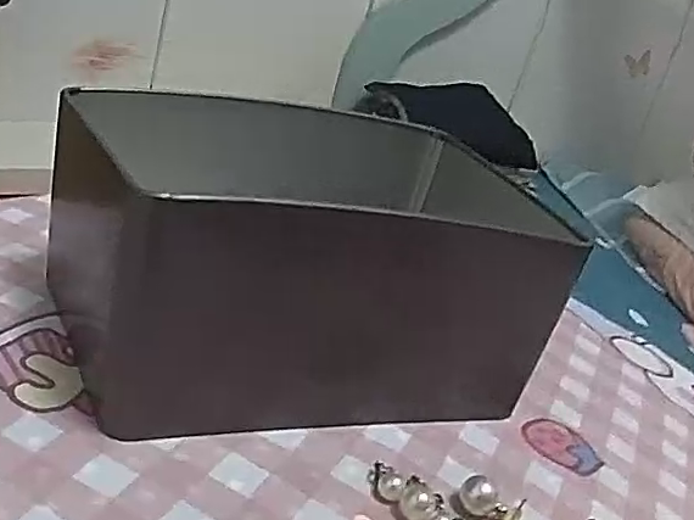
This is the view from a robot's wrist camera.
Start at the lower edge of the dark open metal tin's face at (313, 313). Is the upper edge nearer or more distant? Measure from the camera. Nearer
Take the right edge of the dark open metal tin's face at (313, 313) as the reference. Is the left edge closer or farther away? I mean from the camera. Closer
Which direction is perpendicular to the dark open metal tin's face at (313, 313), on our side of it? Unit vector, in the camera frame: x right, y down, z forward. (0.45, 0.48, -0.75)
